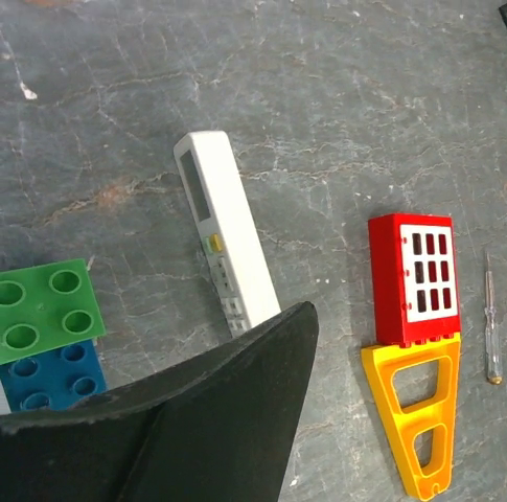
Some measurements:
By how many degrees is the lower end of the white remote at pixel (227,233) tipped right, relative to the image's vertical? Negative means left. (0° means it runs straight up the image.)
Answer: 16
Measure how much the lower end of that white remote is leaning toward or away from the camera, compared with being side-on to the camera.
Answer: 3° toward.
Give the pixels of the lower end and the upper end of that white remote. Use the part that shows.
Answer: (255,329) and (198,131)
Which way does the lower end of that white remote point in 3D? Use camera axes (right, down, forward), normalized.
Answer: x=0.26, y=0.97, z=0.00
